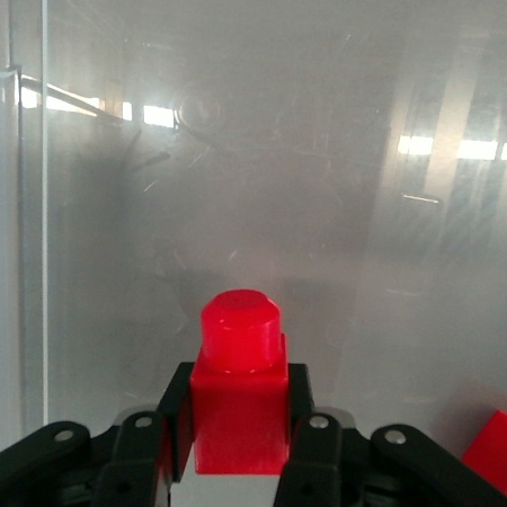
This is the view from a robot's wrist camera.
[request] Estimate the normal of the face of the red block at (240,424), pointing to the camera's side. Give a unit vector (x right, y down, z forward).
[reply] [-0.07, 0.16, -0.98]
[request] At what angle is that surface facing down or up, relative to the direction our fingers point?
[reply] Down by 3 degrees.
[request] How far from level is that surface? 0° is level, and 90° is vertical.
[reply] 2 degrees.
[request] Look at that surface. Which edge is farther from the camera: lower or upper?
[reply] The lower edge.
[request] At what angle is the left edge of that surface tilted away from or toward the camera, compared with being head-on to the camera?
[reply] Away from the camera by 6 degrees.
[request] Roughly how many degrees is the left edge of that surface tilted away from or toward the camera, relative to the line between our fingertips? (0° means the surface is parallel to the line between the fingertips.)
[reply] Away from the camera by 2 degrees.
